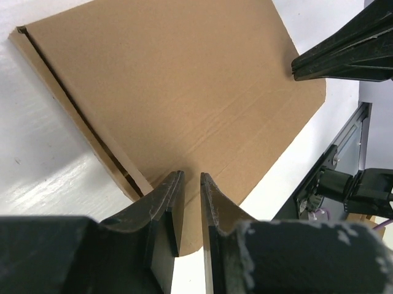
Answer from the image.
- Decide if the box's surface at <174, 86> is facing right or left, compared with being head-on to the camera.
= right
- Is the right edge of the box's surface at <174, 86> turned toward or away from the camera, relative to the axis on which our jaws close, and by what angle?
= 30 degrees away from the camera
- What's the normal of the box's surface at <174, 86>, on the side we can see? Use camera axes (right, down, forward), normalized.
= [0.47, -0.06, -0.88]
